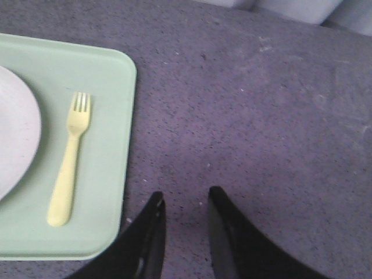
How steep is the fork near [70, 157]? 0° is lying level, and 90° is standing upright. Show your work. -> Ends: lower [56, 226]; upper [83, 92]
Axis, upper to lower (right, down, forward): [-0.02, 0.92, -0.40]
Up: [0.22, -0.37, -0.90]
Result: 1°
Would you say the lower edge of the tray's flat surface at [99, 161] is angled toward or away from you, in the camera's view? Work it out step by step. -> Normal (right, down, forward): [0.21, -0.37, -0.91]
Result: Toward
